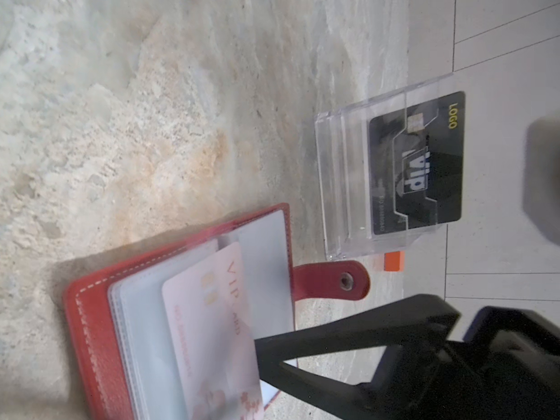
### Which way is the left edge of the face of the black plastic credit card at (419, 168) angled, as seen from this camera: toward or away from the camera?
Toward.

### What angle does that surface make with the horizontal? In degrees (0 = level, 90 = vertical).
61°.

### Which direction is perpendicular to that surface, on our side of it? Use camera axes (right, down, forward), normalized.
[0.13, 0.04, -0.99]

